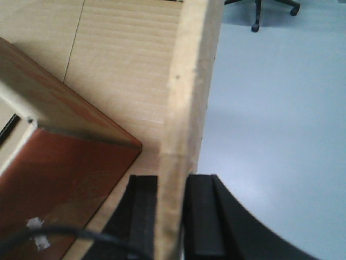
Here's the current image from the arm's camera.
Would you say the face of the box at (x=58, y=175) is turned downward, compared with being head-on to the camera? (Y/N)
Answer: Y
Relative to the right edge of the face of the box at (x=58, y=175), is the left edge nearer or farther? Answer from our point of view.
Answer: nearer
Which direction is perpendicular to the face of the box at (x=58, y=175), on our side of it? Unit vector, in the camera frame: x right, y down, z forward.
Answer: [0.75, 0.56, -0.34]
